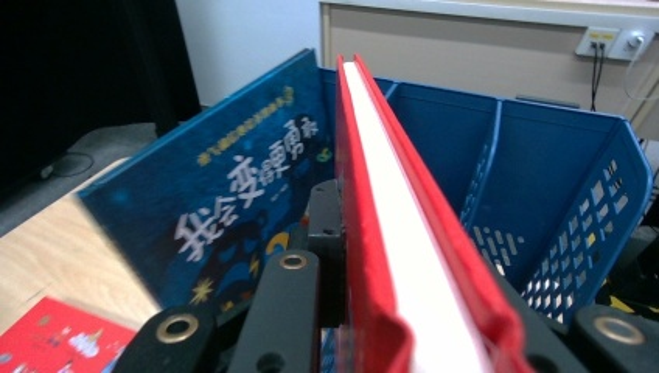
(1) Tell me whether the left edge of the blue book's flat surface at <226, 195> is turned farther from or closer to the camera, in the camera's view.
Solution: Closer.
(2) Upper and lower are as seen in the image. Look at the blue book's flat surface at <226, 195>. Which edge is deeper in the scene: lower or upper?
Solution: Lower.
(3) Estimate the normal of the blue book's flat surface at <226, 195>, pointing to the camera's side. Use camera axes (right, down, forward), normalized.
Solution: (0.88, 0.18, -0.44)
